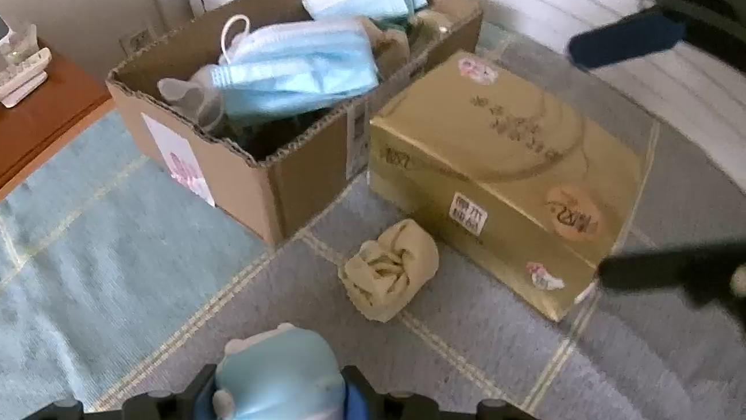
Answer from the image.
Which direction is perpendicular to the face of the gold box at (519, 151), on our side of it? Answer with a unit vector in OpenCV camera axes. (0.04, -0.58, -0.81)
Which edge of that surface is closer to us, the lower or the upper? lower
